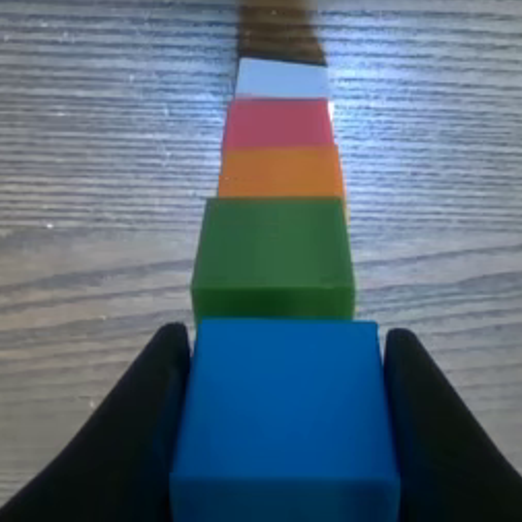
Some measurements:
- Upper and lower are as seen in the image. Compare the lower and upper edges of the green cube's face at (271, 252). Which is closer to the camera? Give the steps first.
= Normal (right, down, forward): x=-0.02, y=-0.79, z=-0.62
Result: the lower edge
